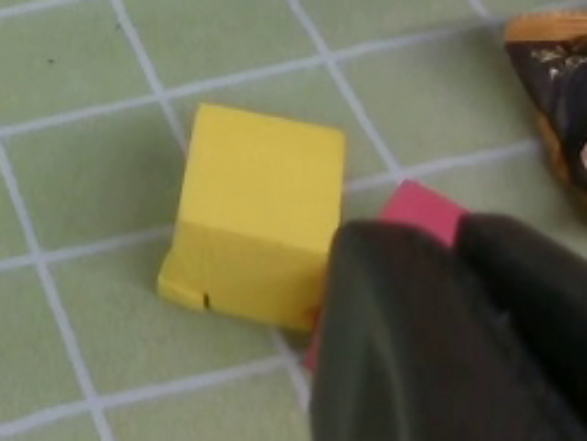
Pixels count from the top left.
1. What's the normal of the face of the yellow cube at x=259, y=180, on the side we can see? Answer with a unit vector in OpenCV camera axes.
[0.17, -0.52, -0.83]
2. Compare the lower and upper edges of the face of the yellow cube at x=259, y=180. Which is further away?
The upper edge
